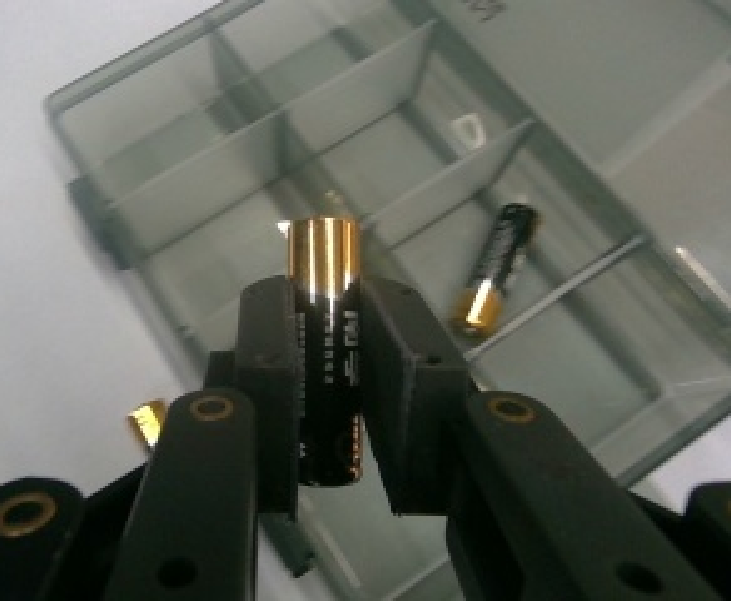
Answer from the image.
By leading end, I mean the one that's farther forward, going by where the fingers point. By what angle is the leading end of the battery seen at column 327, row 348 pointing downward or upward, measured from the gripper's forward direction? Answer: upward by 60°
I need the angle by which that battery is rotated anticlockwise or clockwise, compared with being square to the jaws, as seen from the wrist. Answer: anticlockwise by 1°
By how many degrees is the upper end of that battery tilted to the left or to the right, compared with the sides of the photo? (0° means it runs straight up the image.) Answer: to the left by 2°
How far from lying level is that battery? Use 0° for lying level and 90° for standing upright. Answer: 5°
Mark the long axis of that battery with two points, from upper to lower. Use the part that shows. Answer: column 324, row 218 and column 331, row 484
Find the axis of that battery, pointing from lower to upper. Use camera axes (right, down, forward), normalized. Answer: [-0.04, -0.98, 0.20]
